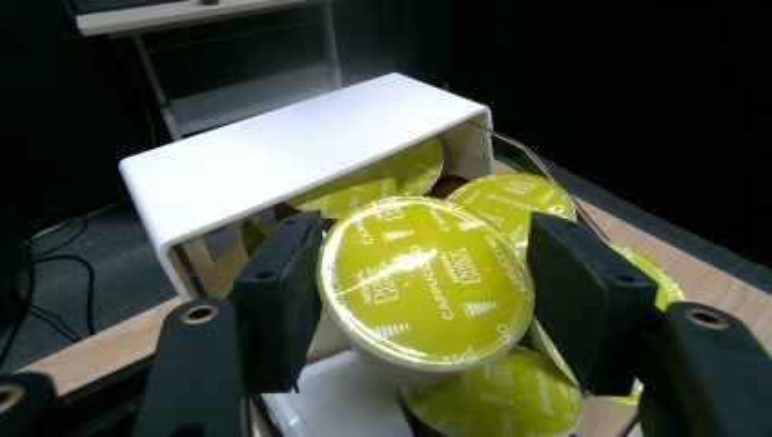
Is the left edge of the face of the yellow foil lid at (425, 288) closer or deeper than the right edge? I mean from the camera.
closer
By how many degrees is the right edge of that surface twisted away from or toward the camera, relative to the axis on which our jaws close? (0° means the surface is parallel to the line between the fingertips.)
4 degrees away
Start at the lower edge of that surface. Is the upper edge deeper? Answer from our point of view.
yes
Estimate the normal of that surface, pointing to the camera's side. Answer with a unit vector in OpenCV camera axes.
x=0.07, y=-0.66, z=-0.75
